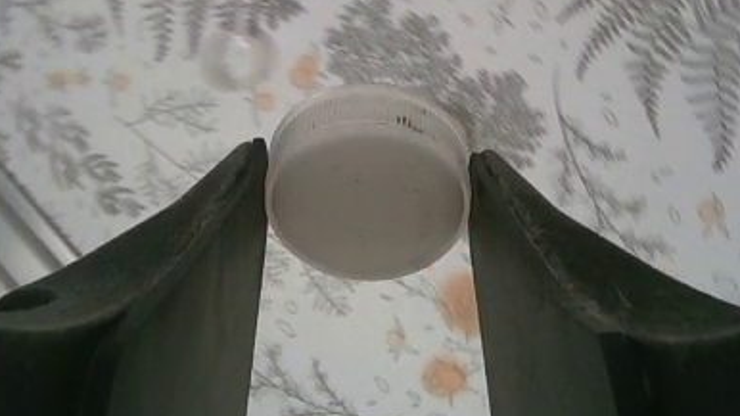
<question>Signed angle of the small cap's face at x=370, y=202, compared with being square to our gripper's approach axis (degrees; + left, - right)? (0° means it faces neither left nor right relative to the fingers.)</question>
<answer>1</answer>
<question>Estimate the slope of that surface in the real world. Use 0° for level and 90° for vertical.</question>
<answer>34°</answer>
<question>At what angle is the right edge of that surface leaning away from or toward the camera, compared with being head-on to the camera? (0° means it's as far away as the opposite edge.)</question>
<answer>toward by 2°</answer>
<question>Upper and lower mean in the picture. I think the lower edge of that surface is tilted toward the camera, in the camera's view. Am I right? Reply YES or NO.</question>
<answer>NO</answer>
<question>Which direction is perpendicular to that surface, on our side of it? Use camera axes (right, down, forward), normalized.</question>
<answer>(-0.03, 0.61, -0.79)</answer>
